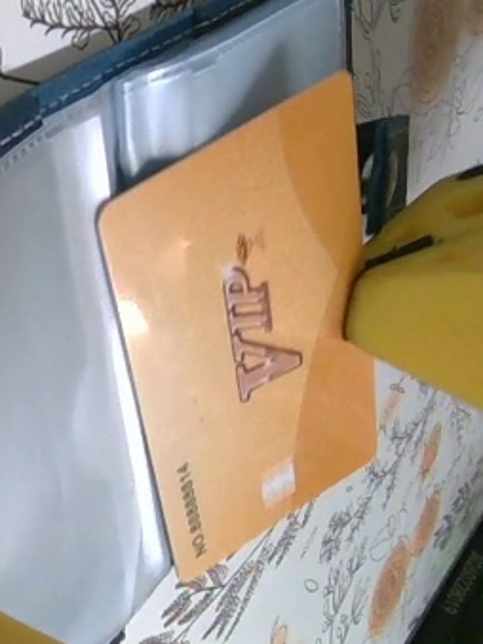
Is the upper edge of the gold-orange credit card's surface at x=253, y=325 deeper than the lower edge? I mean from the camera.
no

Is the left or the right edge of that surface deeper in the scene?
the right edge

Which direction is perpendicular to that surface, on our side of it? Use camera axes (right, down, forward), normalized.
[0.74, 0.26, -0.62]

